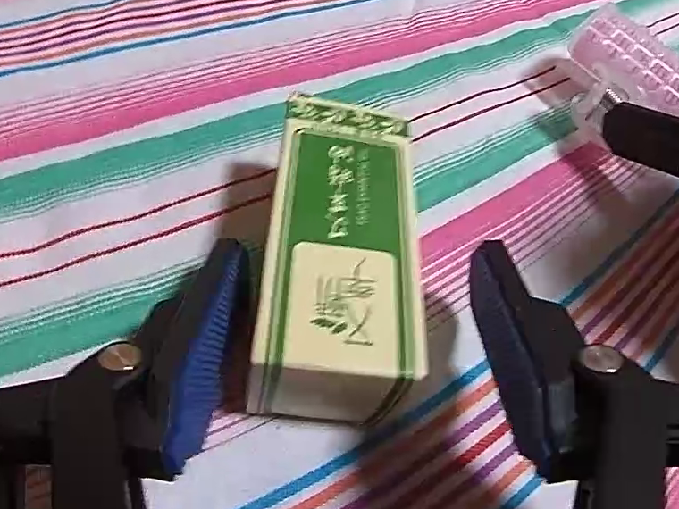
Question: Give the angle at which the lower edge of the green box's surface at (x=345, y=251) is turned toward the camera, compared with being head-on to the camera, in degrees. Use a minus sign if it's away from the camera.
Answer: 32

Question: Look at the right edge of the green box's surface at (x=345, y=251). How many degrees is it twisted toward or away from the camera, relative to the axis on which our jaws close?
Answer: away by 9°

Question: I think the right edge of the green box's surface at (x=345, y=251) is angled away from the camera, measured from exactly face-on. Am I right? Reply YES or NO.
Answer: YES

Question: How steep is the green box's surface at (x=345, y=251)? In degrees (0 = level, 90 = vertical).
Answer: 2°

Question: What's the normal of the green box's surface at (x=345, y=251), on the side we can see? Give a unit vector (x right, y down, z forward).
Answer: (0.15, -0.52, -0.84)

